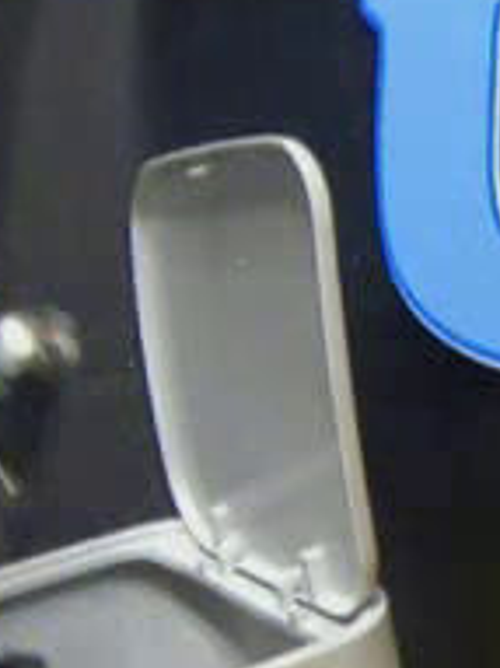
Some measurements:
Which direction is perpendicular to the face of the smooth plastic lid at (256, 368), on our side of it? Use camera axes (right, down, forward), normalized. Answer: (-0.89, 0.18, -0.42)
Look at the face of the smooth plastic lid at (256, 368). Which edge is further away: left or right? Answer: the left edge
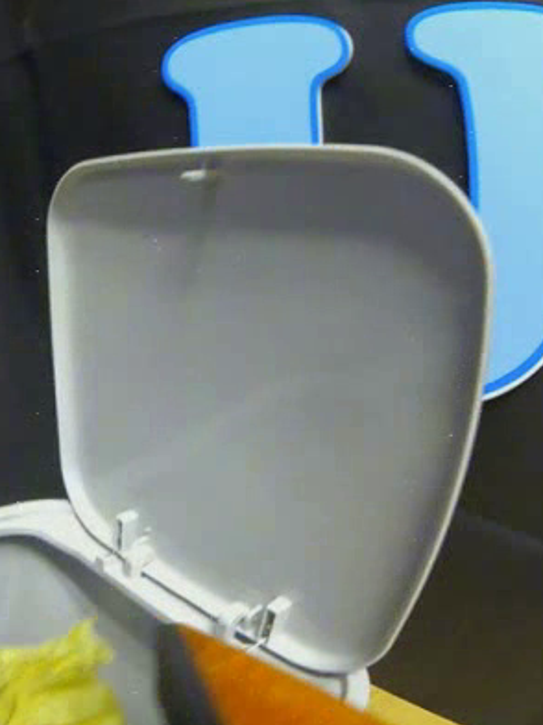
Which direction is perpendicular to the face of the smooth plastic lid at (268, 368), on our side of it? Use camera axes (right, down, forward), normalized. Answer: (-0.60, 0.16, -0.79)
